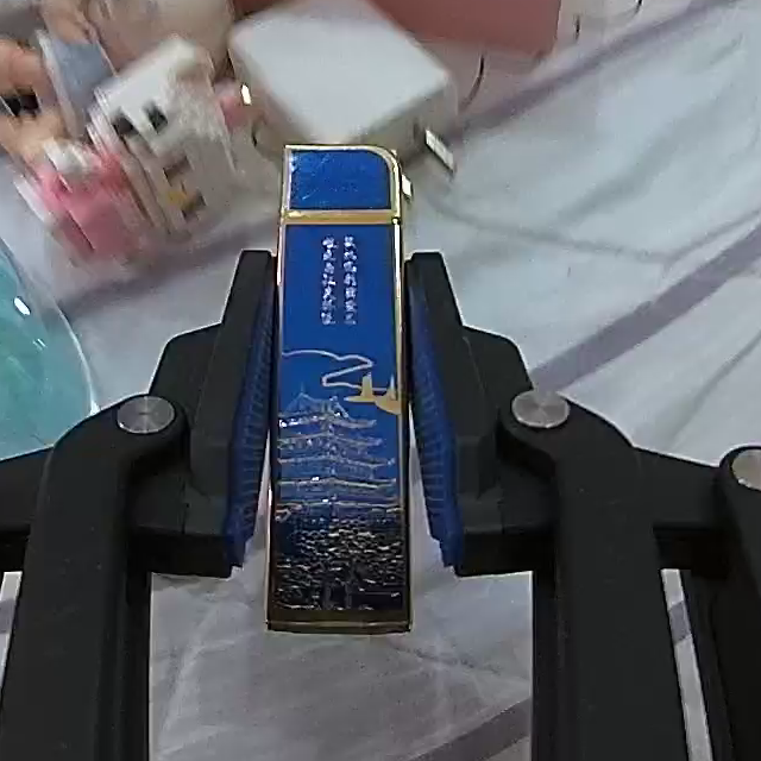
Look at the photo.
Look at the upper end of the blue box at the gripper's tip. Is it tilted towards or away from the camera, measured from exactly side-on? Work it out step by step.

Ends: upper 341,146; lower 342,632
Axis, lower to upper (right, down, forward): x=-0.03, y=-0.94, z=0.33
Result: away

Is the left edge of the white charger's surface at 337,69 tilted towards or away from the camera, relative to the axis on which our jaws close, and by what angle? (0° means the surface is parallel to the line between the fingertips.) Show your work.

Normal (right, down, forward): x=-0.02, y=-0.29, z=-0.96
Line between the fingertips: x=1.00, y=-0.01, z=0.07
Result: 5 degrees away

